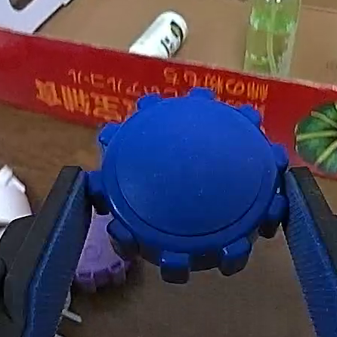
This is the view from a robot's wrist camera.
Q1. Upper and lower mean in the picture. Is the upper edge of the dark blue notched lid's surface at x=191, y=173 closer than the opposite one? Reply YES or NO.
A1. NO

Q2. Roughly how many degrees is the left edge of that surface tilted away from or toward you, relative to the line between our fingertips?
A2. toward me by 1 deg

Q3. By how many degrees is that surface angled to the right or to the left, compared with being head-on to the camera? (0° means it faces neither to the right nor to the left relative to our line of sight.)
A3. to the right by 2 deg

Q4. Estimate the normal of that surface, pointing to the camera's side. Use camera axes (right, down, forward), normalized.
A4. x=0.00, y=-0.37, z=-0.93

